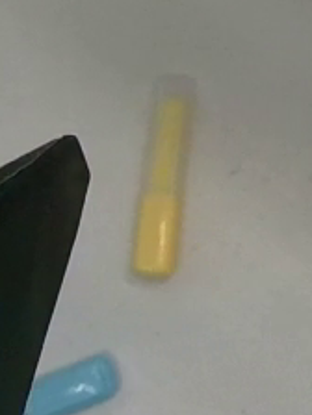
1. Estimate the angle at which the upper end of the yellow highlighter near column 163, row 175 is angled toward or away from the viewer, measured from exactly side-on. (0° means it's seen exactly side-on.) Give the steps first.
Ends: upper column 175, row 75; lower column 150, row 279
Axis, lower to upper (right, down, forward): (0.11, -0.97, 0.20)
Result: Away from the viewer by 14 degrees.
